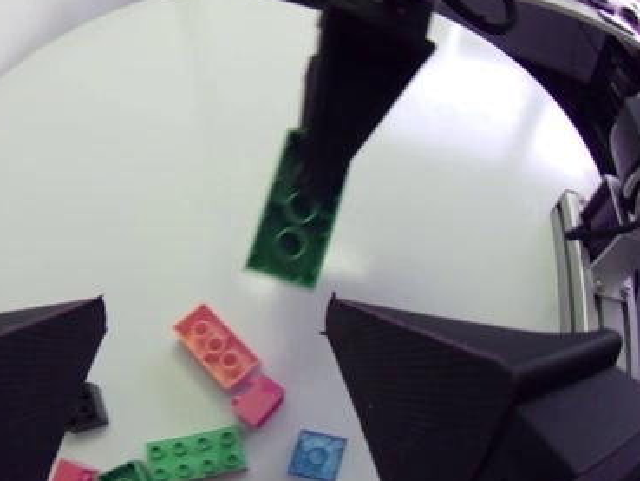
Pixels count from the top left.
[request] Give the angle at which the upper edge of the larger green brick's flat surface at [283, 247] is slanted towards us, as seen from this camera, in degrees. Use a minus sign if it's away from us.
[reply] 6
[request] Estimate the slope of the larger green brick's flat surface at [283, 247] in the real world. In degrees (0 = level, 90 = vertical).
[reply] 39 deg
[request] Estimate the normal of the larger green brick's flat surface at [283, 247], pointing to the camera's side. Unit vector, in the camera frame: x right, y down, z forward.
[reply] x=0.21, y=0.08, z=-0.97
